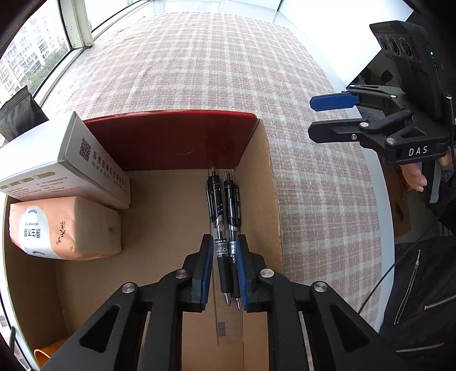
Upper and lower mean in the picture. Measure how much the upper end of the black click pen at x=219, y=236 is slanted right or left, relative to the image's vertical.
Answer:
8 degrees left
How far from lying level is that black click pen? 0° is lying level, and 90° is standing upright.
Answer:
1 degree
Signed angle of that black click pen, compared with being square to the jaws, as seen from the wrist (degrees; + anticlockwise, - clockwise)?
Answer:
9
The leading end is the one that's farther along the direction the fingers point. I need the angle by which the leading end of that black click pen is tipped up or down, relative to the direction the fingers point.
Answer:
61 degrees up
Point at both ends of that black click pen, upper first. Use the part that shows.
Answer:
x=210, y=167 and x=229, y=305
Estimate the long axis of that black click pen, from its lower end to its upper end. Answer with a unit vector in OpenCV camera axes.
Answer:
x=-0.14, y=-0.95, z=0.28
